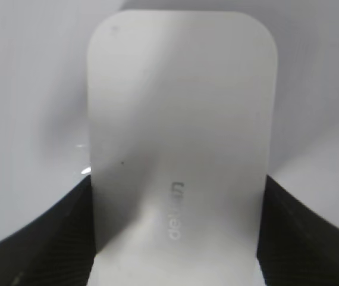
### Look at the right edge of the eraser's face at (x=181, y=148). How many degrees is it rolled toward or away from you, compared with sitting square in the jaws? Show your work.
Normal (right, down, forward): x=-0.06, y=0.23, z=-0.97
Line between the fingertips: x=1.00, y=-0.01, z=0.00
Result: toward by 3°

